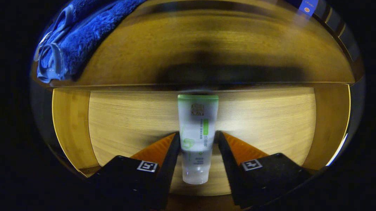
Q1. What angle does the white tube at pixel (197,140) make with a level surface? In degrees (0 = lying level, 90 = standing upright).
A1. 11 degrees.

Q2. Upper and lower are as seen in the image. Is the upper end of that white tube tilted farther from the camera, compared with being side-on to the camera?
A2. No.

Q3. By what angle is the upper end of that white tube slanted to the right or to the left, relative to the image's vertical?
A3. 4 degrees to the right.

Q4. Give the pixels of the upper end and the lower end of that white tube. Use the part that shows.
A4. (199,94) and (193,183)

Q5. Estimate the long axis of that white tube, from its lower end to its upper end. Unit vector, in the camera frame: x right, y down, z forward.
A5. x=0.05, y=-0.99, z=-0.15

